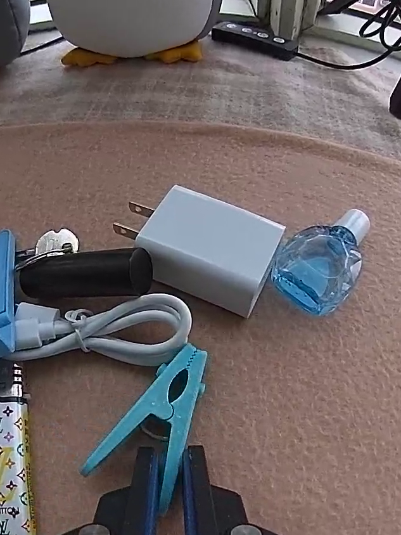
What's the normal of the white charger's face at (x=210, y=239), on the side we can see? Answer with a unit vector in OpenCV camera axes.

[0.02, -0.54, -0.84]

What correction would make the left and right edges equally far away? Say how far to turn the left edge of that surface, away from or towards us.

Turn it 3° away from us.

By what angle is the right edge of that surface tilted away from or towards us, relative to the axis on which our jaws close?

3° towards us.

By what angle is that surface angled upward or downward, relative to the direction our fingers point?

34° upward.

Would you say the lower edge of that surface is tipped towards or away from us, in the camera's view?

Towards us.

